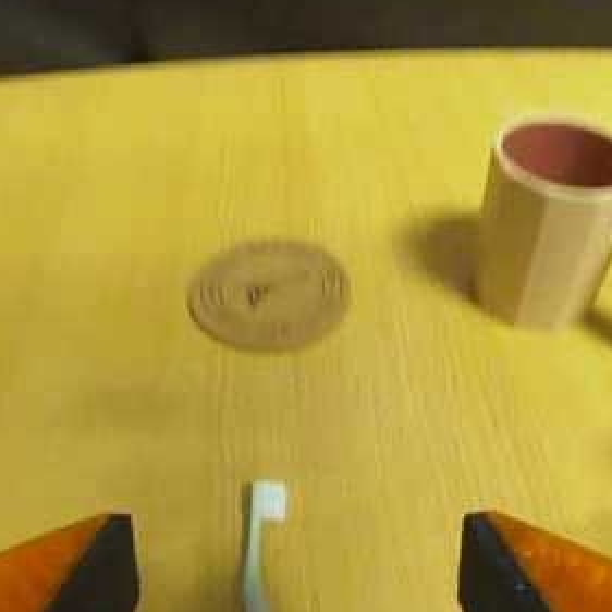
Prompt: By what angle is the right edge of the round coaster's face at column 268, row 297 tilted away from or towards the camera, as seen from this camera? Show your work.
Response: Normal (right, down, forward): [-0.01, -0.68, -0.73]
Result: 4 degrees towards

